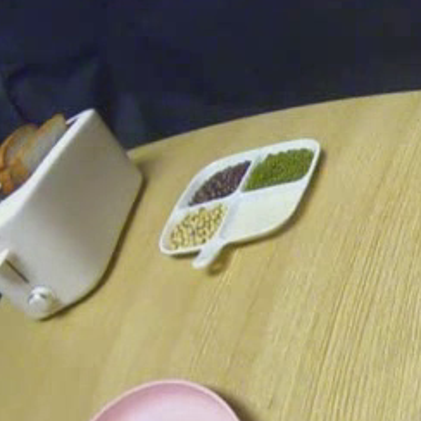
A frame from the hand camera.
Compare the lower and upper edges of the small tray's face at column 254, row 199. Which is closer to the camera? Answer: lower
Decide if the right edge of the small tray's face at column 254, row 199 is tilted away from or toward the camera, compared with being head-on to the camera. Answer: toward
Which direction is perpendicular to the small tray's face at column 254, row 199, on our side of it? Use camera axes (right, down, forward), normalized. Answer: (-0.48, -0.69, -0.54)
